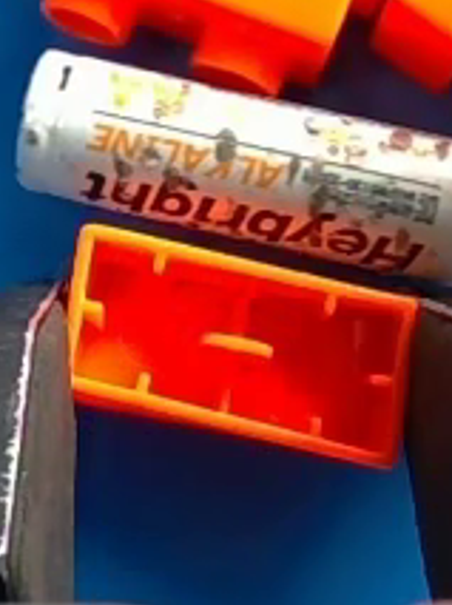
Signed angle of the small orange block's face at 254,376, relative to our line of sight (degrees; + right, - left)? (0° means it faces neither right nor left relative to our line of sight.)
5
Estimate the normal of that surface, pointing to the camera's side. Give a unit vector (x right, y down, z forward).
(0.07, -0.03, -1.00)
